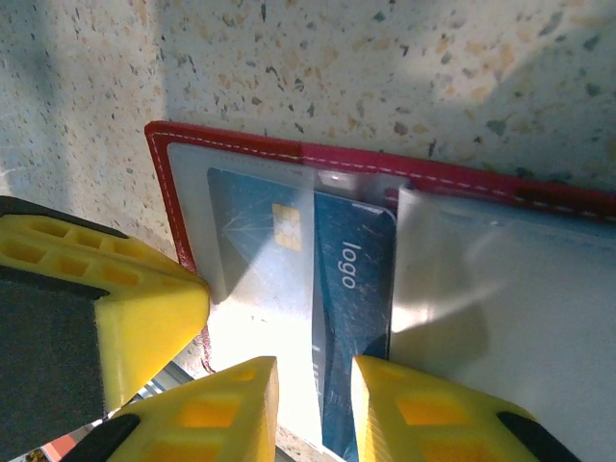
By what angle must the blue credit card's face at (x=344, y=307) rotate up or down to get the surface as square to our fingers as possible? Turn it 3 degrees up.
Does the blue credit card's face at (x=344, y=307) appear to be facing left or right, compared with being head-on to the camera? Left.
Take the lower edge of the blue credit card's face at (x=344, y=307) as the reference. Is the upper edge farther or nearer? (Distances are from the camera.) Nearer.
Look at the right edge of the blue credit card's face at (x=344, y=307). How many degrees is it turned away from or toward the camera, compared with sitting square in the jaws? 38 degrees toward the camera.
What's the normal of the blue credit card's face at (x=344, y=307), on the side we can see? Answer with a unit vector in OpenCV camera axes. x=-0.62, y=0.39, z=-0.68
